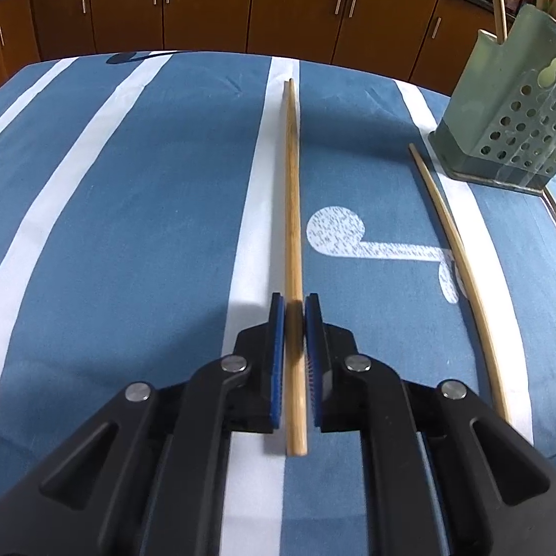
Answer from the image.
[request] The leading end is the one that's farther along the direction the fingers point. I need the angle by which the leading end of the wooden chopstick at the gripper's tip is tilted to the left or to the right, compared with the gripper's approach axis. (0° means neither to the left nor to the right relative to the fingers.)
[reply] left by 1°
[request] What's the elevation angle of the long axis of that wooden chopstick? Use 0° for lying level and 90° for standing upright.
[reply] 3°
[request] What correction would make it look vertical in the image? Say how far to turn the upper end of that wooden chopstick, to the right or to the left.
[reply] turn it right by 1°
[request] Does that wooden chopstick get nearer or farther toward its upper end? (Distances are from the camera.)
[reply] farther
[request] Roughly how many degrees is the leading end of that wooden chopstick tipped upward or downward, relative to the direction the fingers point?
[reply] up by 35°
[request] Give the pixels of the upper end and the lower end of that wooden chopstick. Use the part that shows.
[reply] (290, 78) and (297, 456)
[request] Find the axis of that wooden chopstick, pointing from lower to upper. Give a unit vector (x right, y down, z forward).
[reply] [0.02, -0.86, 0.51]
